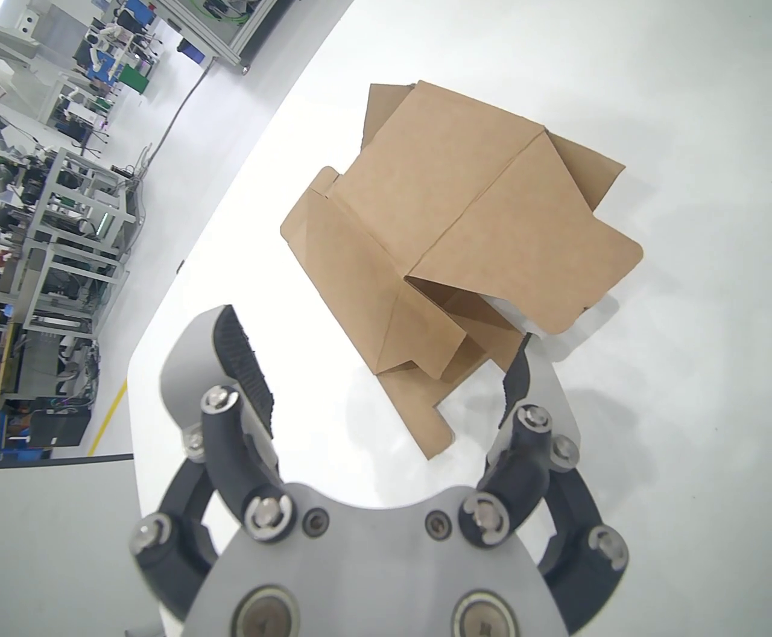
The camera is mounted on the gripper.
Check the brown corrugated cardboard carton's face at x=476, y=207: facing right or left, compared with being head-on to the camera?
Left
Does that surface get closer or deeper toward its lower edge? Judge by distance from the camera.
Closer
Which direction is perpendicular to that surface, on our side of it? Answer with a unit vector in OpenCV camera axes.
x=-0.51, y=-0.21, z=-0.84
